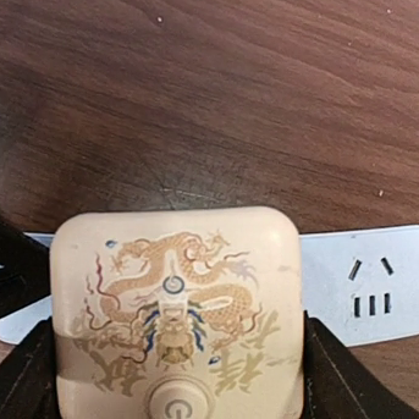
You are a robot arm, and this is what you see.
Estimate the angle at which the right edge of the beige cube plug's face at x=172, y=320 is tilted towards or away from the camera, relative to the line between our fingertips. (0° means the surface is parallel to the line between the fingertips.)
towards the camera by 2°
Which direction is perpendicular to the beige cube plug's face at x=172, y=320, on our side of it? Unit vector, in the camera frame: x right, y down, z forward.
[0.05, -0.07, -1.00]
